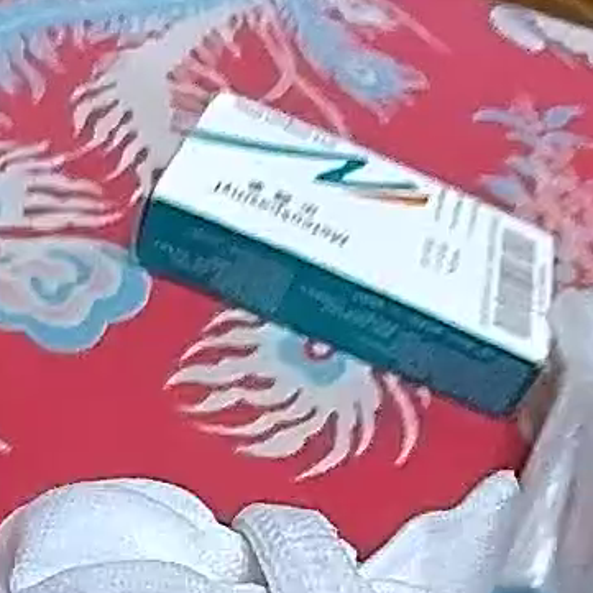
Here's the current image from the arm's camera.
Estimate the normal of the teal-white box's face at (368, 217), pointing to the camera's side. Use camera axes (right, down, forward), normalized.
[0.33, -0.69, -0.64]
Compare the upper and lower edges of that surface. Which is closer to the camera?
lower
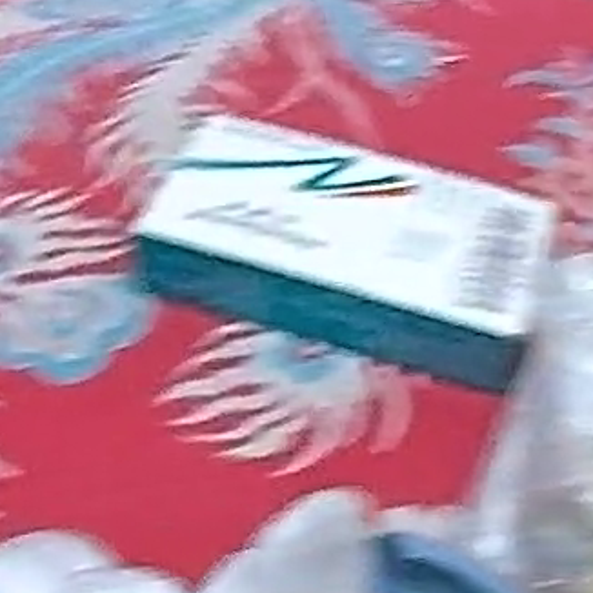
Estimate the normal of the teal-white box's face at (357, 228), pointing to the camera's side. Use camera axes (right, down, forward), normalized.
[0.08, -0.70, -0.71]
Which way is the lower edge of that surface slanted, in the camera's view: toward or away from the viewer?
toward
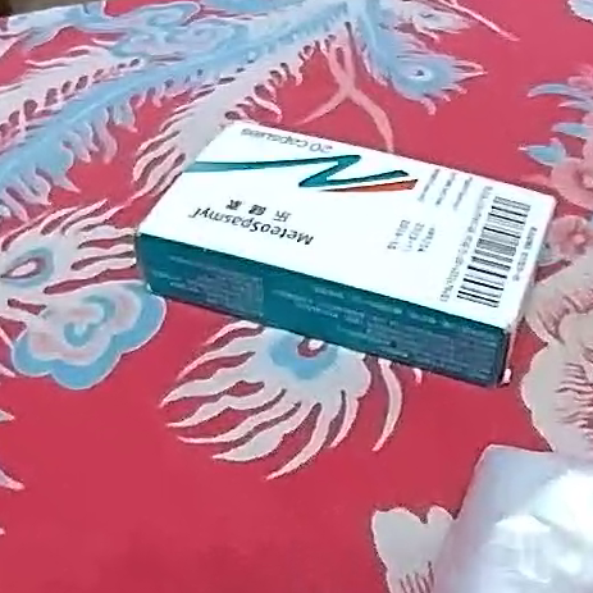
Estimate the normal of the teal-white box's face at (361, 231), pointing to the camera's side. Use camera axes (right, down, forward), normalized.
[-0.04, -0.70, -0.72]
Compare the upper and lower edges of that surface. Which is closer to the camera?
lower
